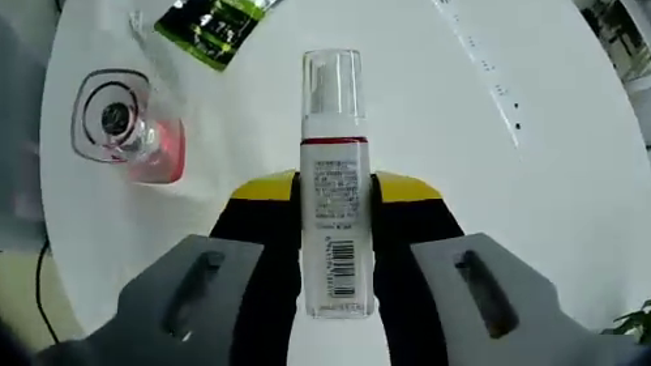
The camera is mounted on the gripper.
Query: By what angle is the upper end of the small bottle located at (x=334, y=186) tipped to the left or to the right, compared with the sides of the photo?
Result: Left by 2°.
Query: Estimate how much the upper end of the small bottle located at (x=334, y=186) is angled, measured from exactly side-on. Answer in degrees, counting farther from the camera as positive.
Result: -6
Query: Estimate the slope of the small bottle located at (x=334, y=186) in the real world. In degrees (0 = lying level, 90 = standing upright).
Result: 10°.
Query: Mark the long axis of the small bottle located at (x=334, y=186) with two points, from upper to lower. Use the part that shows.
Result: (x=330, y=50) and (x=340, y=318)
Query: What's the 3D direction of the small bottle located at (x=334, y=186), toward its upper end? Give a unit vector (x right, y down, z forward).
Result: (-0.03, -1.00, -0.07)
